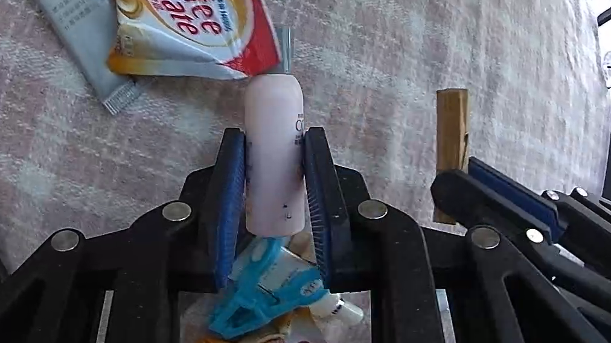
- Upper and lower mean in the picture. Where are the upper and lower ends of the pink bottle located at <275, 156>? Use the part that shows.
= <273, 73> and <276, 237>
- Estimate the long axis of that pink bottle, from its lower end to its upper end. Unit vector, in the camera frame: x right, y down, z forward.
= x=-0.02, y=-0.99, z=-0.16
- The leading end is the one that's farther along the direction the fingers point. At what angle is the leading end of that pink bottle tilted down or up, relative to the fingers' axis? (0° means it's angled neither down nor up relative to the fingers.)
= 64 degrees up
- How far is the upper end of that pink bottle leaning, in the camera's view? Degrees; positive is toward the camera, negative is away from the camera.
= 7
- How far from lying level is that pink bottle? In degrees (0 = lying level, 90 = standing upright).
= 0 degrees
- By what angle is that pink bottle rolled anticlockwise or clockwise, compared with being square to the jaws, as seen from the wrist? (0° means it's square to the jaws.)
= 1 degree anticlockwise
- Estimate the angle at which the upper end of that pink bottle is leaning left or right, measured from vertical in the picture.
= 1 degree left
